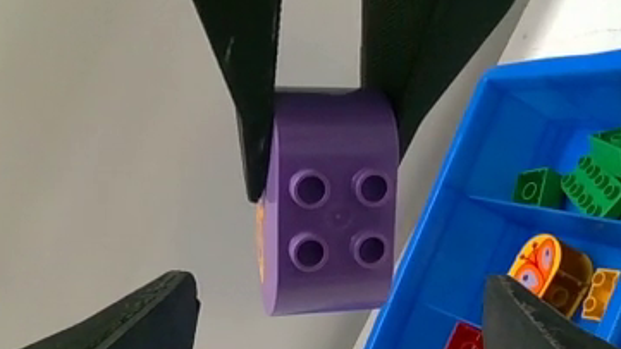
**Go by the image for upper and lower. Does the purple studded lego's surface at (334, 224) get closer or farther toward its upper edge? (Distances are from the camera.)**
closer

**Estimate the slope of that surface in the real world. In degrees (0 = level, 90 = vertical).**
82 degrees

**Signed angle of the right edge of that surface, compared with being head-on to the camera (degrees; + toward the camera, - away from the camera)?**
-12

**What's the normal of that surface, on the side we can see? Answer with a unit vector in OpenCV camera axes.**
x=0.17, y=0.14, z=-0.98

